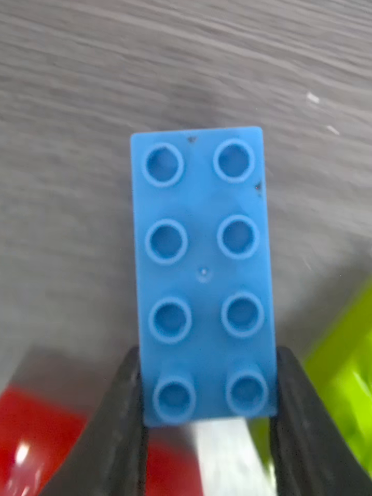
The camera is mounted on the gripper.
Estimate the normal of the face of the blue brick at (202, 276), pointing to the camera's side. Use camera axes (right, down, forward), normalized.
[-0.04, 0.16, -0.99]
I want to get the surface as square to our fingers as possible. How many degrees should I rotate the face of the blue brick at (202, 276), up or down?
Turn it down by 29°
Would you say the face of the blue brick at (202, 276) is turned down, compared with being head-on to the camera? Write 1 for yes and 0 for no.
1
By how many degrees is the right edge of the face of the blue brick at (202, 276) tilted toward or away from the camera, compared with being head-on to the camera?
0°
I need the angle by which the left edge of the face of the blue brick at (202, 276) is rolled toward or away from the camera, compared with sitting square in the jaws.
Toward by 1°
